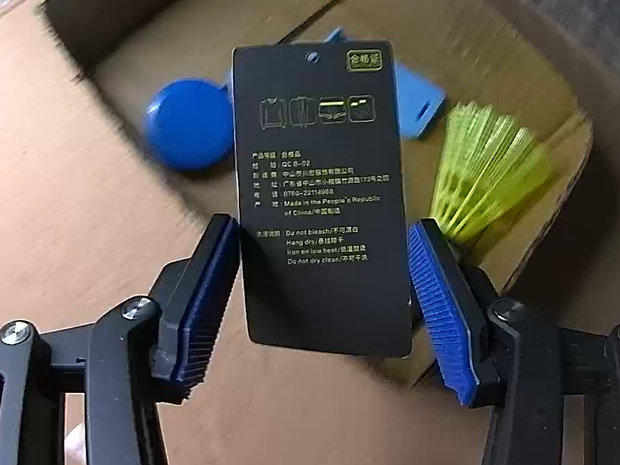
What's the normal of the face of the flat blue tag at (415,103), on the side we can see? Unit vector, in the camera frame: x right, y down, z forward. (-0.07, -0.18, -0.98)
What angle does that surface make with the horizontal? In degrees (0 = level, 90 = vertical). 7°
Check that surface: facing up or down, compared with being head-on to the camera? up
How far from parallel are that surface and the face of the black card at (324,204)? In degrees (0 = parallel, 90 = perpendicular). 14°
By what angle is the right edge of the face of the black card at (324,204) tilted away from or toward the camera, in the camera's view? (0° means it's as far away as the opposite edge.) toward by 2°
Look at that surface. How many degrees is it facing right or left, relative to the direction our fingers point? left by 4°
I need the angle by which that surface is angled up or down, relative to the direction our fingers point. up by 28°
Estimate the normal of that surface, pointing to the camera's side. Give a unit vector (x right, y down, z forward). (-0.07, 0.06, -1.00)
